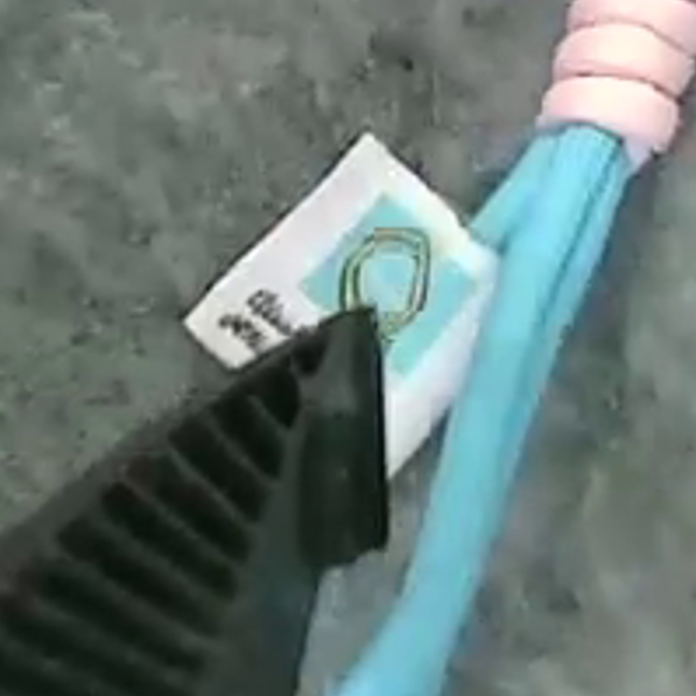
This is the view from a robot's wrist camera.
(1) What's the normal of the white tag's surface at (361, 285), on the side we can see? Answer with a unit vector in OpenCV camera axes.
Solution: [-0.06, 0.14, -0.99]
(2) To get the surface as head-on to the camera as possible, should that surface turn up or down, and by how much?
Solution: turn it up by 6 degrees
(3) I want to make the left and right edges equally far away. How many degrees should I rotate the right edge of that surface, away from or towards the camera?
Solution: turn it away from the camera by 3 degrees
